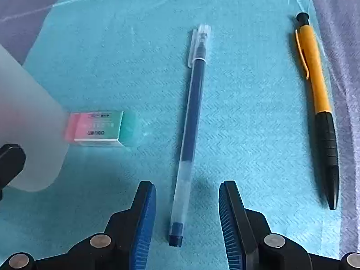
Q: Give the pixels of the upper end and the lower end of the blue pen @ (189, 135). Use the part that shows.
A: (203, 24) and (175, 246)
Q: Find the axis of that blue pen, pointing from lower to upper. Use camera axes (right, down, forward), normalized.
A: (0.13, -0.93, 0.35)
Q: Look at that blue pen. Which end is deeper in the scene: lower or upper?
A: The upper end
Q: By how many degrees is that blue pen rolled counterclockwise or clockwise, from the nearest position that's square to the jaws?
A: 8 deg clockwise
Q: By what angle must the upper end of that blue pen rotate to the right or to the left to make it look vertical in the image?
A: Turn it 7 deg to the left
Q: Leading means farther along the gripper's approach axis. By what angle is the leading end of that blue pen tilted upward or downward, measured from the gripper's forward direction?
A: 51 deg upward
